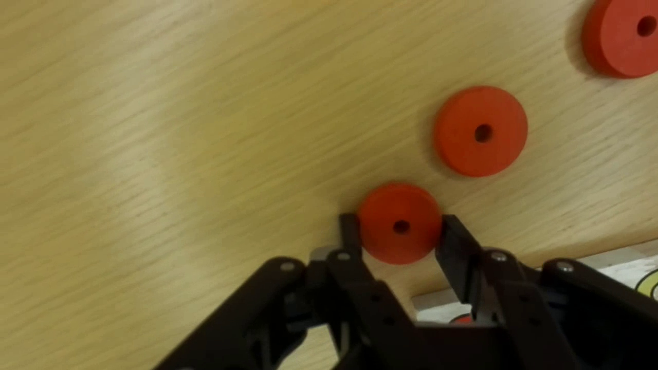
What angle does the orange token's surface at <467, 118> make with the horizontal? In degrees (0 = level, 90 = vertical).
4 degrees.
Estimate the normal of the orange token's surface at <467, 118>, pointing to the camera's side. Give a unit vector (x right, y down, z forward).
[-0.03, 0.25, -0.97]
